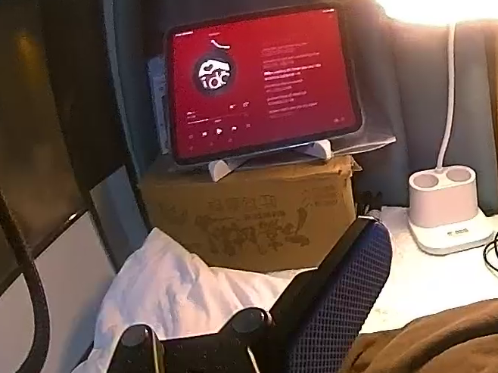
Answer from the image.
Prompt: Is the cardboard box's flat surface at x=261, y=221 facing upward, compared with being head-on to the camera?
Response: Nope.

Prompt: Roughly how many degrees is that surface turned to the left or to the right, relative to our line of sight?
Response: 8° left.

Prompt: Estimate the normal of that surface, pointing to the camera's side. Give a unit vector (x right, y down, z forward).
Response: (-0.15, 0.48, -0.86)

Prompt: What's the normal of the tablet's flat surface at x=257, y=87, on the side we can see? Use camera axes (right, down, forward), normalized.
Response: (-0.19, -0.12, -0.97)

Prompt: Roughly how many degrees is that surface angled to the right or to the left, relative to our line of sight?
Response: 9° left.

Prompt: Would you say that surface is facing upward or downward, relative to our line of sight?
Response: Up.

